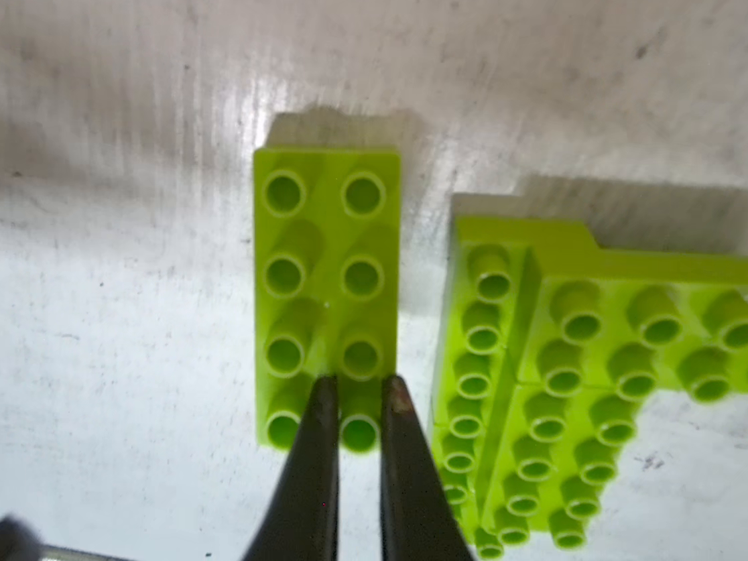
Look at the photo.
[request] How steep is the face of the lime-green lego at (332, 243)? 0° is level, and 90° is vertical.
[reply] 16°
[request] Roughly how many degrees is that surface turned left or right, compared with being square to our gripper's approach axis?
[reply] left by 1°
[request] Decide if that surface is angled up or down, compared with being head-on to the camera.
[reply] down
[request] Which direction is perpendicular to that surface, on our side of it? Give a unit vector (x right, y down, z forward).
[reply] x=0.01, y=0.43, z=-0.90
